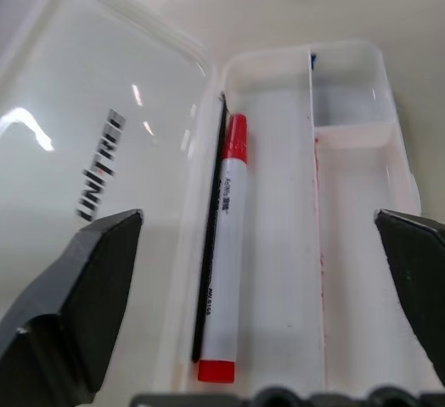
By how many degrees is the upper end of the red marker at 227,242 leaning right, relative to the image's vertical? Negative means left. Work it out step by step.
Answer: Ends: upper 238,114; lower 216,382
Result: 5
